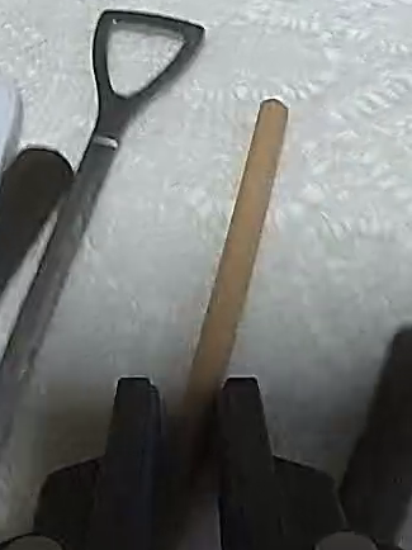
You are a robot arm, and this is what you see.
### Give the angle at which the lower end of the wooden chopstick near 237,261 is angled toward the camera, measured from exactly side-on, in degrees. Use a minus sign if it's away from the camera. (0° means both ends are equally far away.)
27

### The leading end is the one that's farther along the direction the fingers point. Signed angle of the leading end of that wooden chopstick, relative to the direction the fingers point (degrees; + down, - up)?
-45

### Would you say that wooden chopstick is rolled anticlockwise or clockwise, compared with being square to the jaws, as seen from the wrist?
clockwise

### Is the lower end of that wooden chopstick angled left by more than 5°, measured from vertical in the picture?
yep

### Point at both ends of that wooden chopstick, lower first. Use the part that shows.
195,421 and 277,100

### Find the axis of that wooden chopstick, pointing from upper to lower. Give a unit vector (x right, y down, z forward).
(-0.24, 0.88, -0.41)

